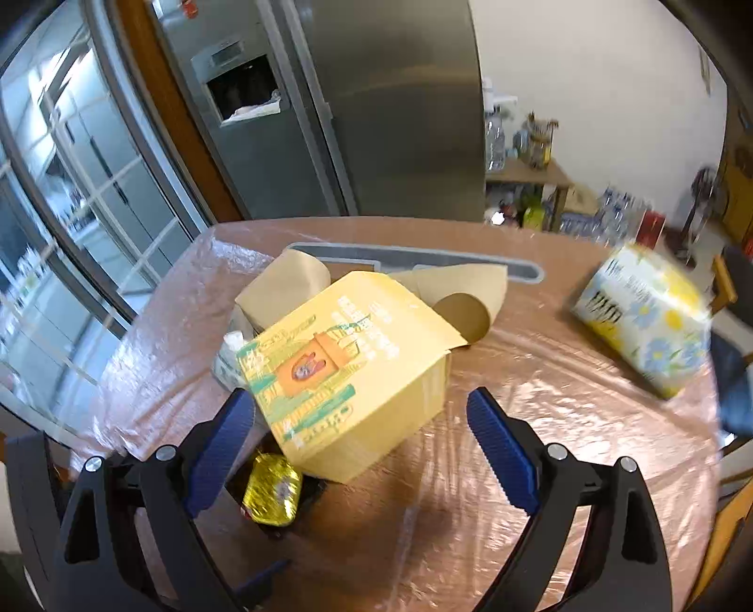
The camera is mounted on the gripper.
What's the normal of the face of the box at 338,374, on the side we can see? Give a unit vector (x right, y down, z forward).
[-0.17, -0.62, -0.77]
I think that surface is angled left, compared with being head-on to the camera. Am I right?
Yes.
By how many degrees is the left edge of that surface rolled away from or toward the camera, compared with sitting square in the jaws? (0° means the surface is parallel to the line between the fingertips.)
12 degrees away.
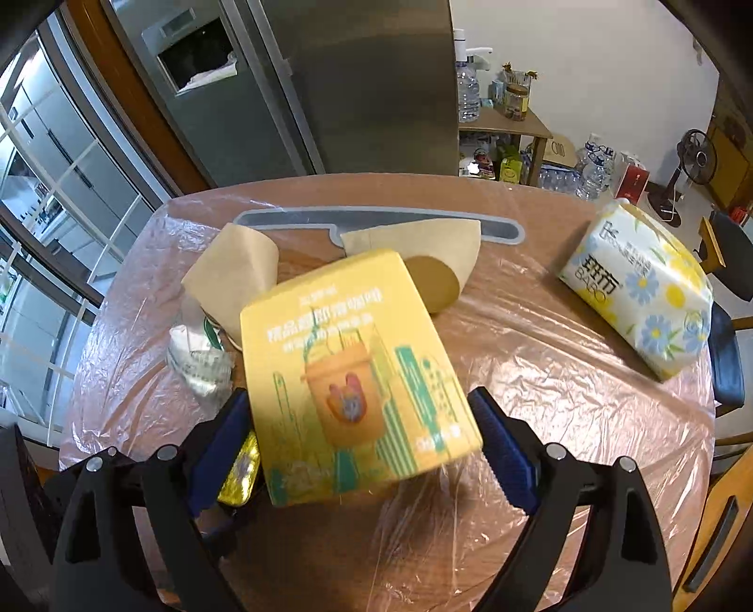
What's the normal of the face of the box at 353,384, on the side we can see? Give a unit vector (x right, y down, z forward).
[-0.16, -0.41, -0.90]
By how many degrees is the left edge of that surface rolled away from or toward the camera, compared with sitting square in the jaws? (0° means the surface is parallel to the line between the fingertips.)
12 degrees away.
